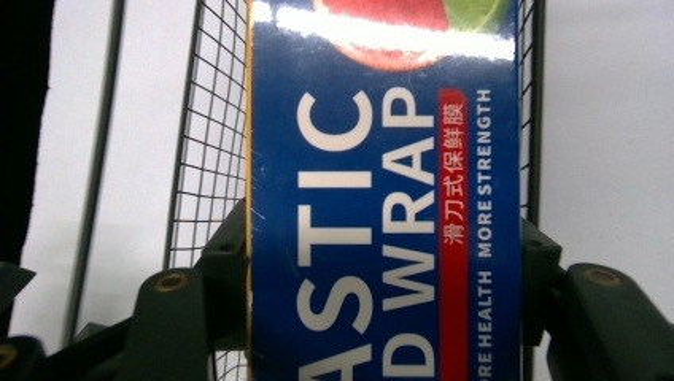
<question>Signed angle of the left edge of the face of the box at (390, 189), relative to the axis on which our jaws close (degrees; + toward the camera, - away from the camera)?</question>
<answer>-4</answer>
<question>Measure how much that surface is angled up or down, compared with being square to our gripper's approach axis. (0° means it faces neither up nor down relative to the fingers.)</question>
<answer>17° up</answer>
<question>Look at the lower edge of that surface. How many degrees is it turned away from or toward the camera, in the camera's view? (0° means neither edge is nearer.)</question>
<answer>1° away</answer>
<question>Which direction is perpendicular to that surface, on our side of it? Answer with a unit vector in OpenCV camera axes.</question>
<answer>[-0.06, 0.02, -1.00]</answer>
